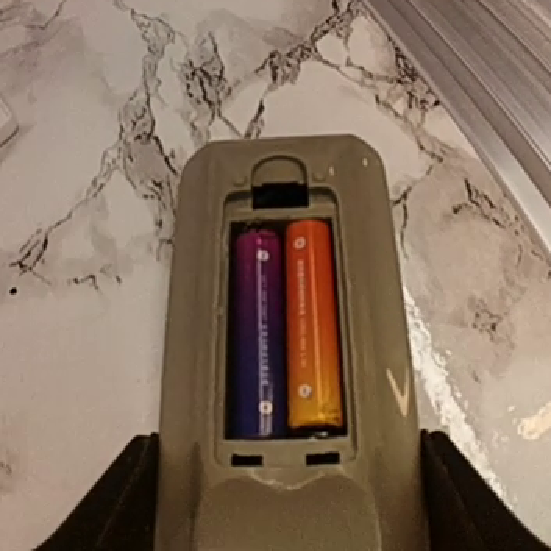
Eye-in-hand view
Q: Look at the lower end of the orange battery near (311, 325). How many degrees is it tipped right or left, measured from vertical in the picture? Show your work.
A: Ends: lower (314, 431); upper (308, 220)
Result: right by 2 degrees
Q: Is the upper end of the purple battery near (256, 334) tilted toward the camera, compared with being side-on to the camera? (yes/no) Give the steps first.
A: Ends: upper (255, 230); lower (257, 438)
Axis, lower to upper (right, down, forward): [-0.02, -0.89, 0.45]
Result: no
